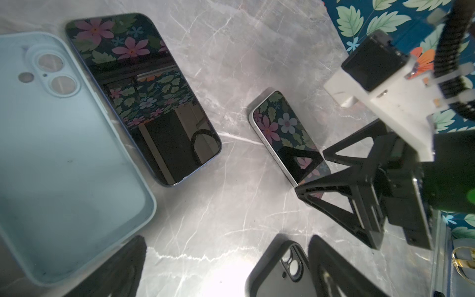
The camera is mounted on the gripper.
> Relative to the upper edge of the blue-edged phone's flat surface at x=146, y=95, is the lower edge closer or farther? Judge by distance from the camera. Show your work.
Normal (right, down, forward): (0.52, -0.21, -0.83)
Result: Closer.
